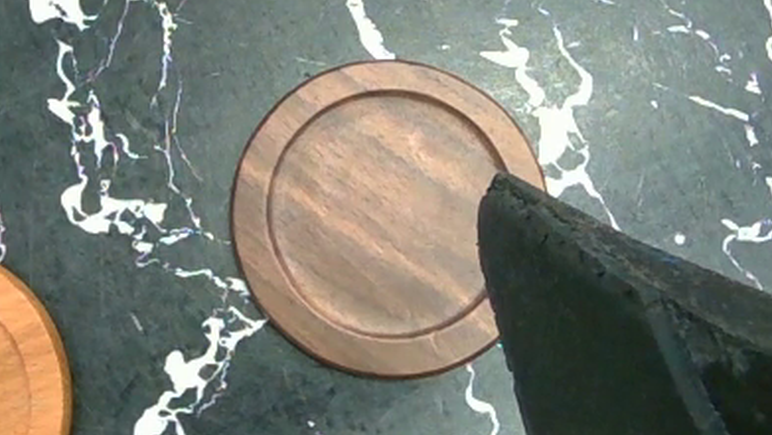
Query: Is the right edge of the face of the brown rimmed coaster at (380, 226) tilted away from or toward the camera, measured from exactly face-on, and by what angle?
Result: 6° away from the camera
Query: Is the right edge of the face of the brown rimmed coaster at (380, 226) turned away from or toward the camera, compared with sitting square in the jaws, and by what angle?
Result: 4° toward the camera
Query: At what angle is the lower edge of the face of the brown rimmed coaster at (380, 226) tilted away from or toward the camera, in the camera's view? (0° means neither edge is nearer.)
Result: 5° toward the camera
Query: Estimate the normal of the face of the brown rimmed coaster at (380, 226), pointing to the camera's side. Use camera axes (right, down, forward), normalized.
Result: x=0.11, y=-0.10, z=-0.99
